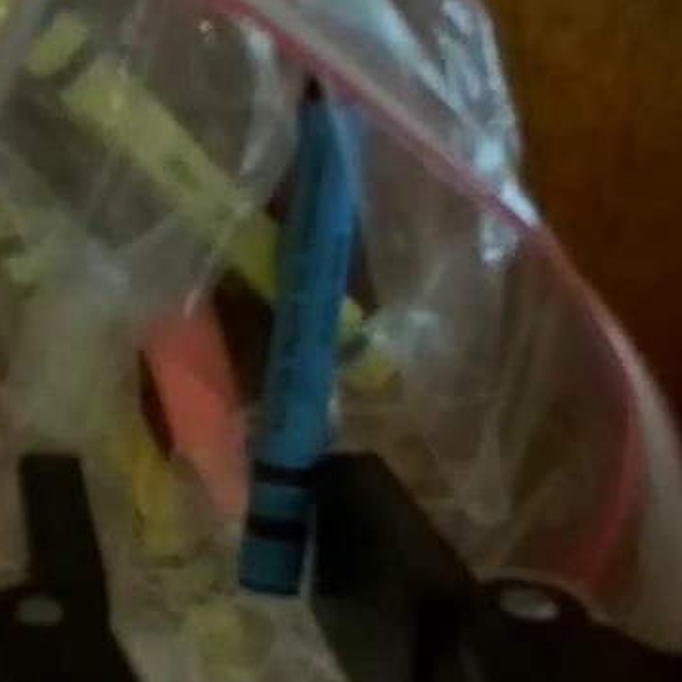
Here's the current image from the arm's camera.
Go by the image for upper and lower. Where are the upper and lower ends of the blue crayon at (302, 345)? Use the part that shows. (338, 92) and (268, 593)
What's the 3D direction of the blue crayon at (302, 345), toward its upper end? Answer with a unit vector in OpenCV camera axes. x=0.13, y=-0.99, z=0.00
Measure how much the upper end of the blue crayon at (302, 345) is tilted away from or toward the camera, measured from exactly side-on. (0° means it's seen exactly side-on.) 0 degrees
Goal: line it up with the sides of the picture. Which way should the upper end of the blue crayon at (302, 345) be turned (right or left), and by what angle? Turn it 8 degrees left
